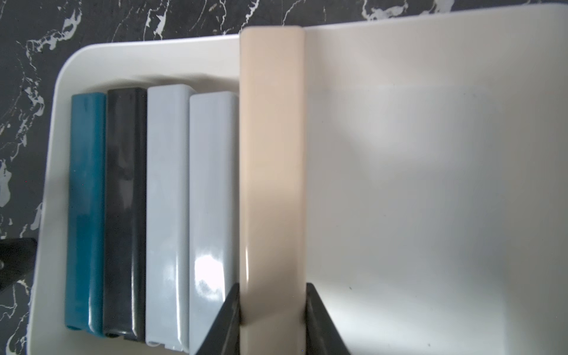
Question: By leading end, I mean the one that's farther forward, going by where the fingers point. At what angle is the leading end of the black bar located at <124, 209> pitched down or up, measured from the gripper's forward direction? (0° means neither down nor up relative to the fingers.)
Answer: 60 deg up.

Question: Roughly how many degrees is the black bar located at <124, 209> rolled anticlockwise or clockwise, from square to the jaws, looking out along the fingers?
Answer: 4 deg anticlockwise.

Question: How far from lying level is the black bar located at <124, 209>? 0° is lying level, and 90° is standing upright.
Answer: 1 deg.

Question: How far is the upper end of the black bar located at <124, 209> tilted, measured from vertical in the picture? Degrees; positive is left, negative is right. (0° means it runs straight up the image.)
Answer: 0

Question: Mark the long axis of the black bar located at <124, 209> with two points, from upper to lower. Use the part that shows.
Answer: <124, 84> and <125, 348>

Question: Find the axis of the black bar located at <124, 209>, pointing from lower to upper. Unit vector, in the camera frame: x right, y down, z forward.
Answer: [-0.05, -1.00, 0.07]

